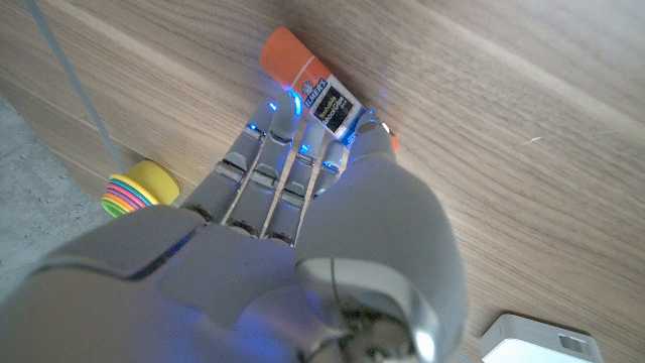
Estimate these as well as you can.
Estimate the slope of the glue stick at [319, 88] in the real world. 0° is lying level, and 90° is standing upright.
14 degrees.

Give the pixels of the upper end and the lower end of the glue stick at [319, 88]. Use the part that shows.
[271, 33] and [361, 136]

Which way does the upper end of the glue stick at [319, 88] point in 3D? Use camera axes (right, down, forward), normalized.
[-0.68, -0.73, 0.00]

